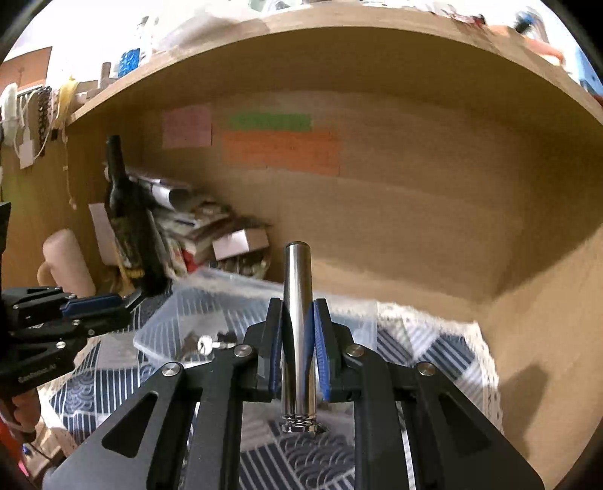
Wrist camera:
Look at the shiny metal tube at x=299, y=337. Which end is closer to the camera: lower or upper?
lower

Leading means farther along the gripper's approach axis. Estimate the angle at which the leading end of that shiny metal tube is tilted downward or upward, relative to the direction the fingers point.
up by 43 degrees

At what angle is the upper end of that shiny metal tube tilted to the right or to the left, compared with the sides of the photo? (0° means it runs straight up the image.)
0 degrees

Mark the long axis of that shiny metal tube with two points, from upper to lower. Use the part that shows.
x=299, y=241 and x=298, y=432

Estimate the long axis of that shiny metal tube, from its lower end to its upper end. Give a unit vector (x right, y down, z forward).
[0.00, -0.84, 0.55]

